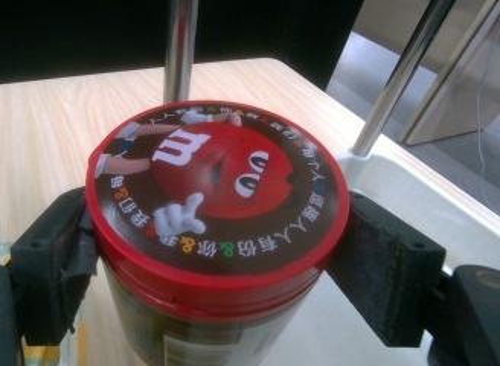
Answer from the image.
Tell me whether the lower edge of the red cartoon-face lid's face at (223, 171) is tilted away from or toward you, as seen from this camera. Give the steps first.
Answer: Normal (right, down, forward): (0.18, -0.67, -0.72)
Result: Toward me.
